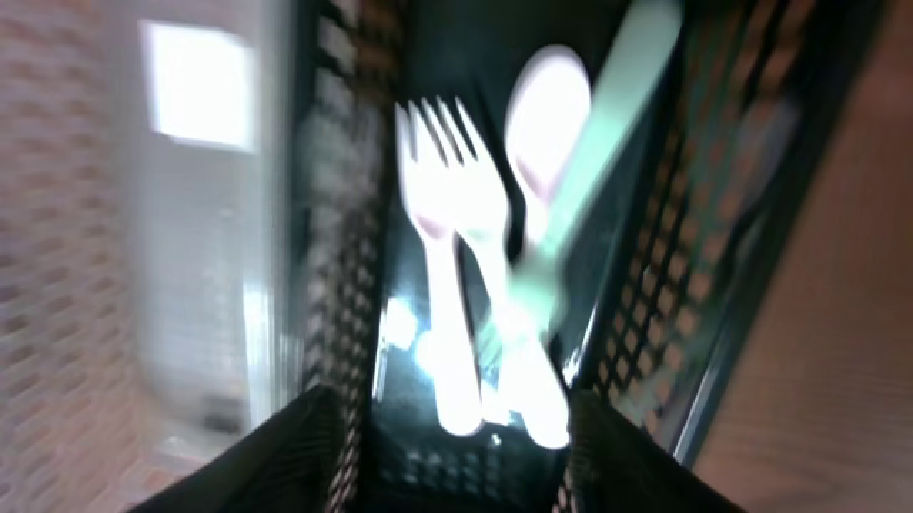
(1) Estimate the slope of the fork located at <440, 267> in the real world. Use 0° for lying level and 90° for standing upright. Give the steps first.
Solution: Ends: upper <414, 102>; lower <467, 435>
Axis, lower to upper (right, down, forward): [-0.14, -0.94, -0.33]
Up: [-0.09, 0.33, -0.94]
Result: 0°
